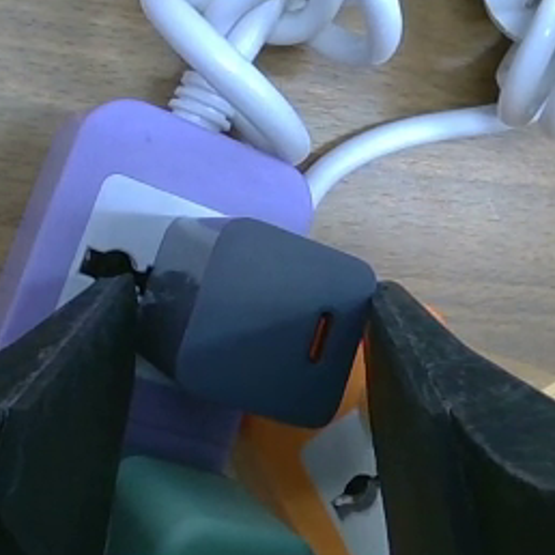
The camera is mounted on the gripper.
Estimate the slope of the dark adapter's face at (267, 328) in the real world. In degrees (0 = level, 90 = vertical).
1°
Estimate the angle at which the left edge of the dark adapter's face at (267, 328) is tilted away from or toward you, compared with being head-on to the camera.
21° toward
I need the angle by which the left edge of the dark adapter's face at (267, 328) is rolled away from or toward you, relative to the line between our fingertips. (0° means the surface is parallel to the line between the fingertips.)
22° toward
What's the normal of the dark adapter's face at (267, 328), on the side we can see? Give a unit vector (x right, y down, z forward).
x=0.36, y=0.12, z=-0.92
